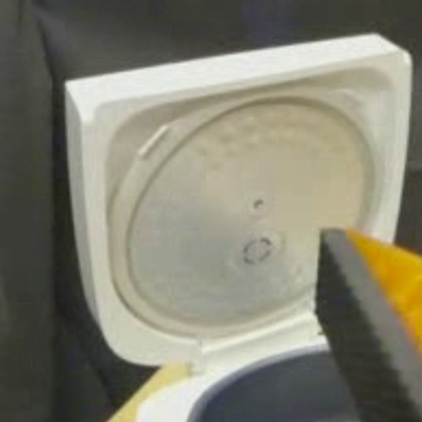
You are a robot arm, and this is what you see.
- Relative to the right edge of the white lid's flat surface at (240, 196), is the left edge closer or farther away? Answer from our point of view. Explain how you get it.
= Normal (right, down, forward): [0.42, 0.48, -0.77]
Result: closer
